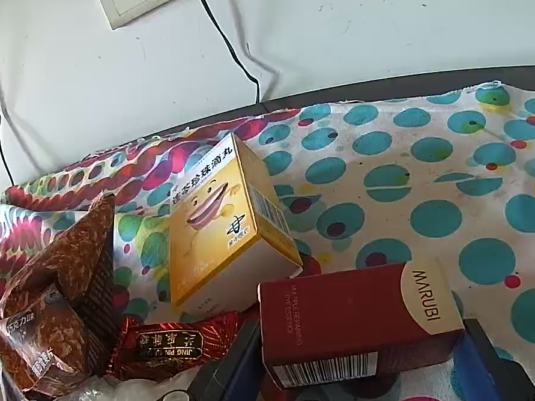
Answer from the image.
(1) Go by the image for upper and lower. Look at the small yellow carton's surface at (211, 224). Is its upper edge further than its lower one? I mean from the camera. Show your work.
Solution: Normal (right, down, forward): x=-0.63, y=-0.54, z=-0.56
Result: Yes
